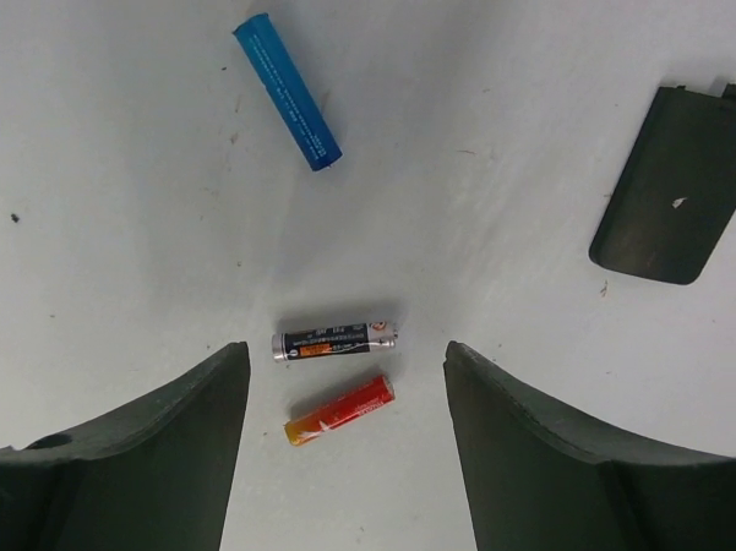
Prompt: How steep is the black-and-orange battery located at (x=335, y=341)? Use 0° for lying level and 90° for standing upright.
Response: 3 degrees.

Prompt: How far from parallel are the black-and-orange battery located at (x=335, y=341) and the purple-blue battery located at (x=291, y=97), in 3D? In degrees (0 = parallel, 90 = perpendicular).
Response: 64 degrees.

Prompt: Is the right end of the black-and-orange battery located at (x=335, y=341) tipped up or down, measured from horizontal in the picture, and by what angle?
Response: Up by 5 degrees.

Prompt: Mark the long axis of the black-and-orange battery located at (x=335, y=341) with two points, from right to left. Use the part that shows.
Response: (x=397, y=336) and (x=272, y=347)

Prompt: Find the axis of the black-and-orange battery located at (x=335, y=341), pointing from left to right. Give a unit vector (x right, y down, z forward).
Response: [0.99, -0.09, 0.06]

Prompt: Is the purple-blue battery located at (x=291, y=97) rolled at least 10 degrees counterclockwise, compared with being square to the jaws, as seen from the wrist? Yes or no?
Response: Yes.

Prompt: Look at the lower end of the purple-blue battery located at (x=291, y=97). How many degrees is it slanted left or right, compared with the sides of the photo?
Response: Right by 31 degrees.

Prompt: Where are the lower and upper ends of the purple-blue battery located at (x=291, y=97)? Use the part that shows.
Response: (x=330, y=164) and (x=246, y=21)

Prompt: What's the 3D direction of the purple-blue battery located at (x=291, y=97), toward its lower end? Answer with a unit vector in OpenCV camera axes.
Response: [0.49, 0.80, 0.34]

